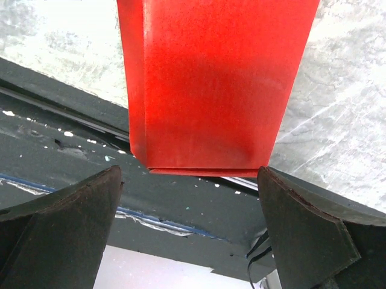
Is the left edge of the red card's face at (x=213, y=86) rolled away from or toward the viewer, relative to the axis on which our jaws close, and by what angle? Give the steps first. Normal (right, down, forward): [0.09, 0.53, -0.84]
Line between the fingertips: [1.00, 0.00, -0.03]
Result: 7° toward
